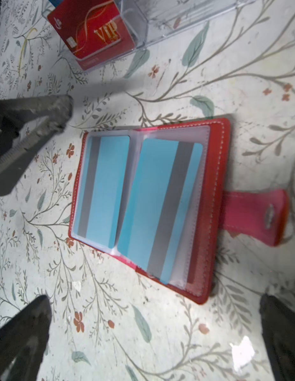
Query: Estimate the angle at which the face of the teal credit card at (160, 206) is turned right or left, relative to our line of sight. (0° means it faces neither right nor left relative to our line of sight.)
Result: 37 degrees left.
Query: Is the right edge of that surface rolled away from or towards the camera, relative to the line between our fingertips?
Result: Towards the camera.
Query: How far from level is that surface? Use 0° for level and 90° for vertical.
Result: 2 degrees.
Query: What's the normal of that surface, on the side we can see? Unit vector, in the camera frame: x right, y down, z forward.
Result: [-0.65, -0.13, -0.75]
